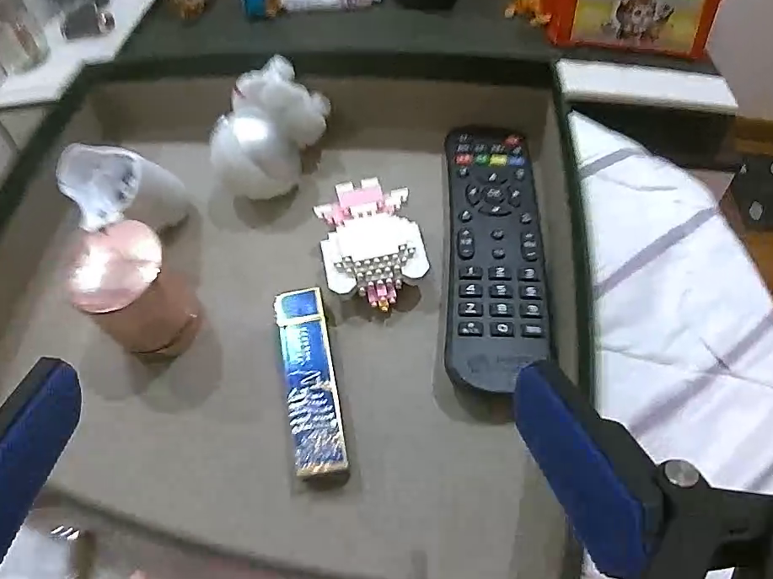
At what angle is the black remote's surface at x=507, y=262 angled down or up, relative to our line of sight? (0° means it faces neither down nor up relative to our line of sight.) Up by 35°.
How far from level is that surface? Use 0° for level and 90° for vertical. 4°.
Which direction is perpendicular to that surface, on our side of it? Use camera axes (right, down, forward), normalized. [-0.04, -0.53, -0.85]
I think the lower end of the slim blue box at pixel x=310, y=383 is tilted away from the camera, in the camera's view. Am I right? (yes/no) No.
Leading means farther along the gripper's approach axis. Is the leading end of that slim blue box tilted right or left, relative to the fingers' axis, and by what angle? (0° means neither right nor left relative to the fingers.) Left by 7°.
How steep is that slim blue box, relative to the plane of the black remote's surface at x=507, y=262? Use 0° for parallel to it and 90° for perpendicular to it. 3°.
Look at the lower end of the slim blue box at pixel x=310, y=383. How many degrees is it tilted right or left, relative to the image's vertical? Right by 7°.
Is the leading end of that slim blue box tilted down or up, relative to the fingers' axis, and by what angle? Up by 37°.
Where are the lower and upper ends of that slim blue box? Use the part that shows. x=321, y=475 and x=299, y=290
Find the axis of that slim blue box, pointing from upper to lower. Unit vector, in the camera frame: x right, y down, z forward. [0.20, 0.86, -0.47]
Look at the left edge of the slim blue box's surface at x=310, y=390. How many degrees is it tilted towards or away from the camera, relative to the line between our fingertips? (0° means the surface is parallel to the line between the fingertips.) Away by 10°.
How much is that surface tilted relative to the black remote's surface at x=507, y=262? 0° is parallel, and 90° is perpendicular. 3°.
